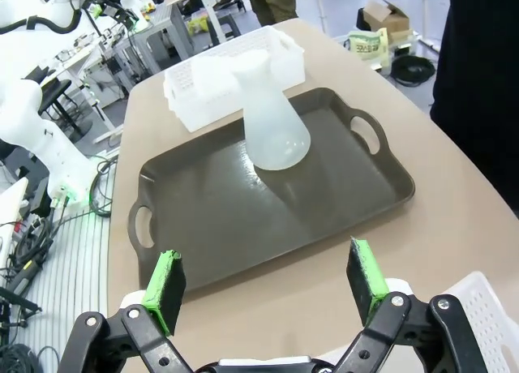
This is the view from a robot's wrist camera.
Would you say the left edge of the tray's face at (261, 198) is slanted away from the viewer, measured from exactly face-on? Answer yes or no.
Yes
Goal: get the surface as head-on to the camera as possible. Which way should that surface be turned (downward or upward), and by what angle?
Turn it 36 degrees down
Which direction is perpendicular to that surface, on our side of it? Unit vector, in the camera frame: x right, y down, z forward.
(-0.29, -0.59, -0.75)
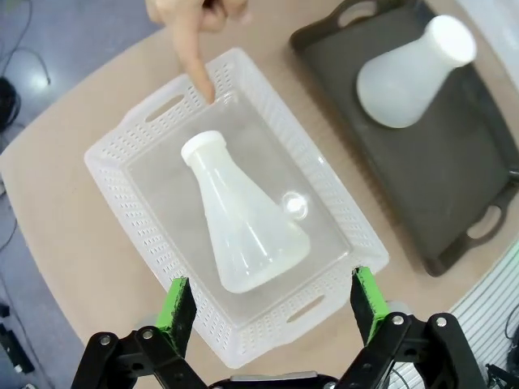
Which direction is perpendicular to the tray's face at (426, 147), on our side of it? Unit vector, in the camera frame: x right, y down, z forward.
(0.06, -0.05, -1.00)
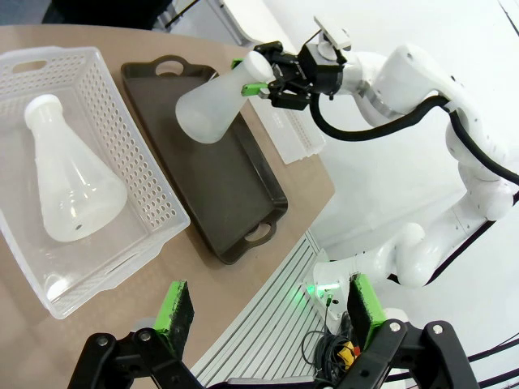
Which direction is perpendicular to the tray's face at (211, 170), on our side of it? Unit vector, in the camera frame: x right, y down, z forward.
(0.76, -0.36, -0.54)
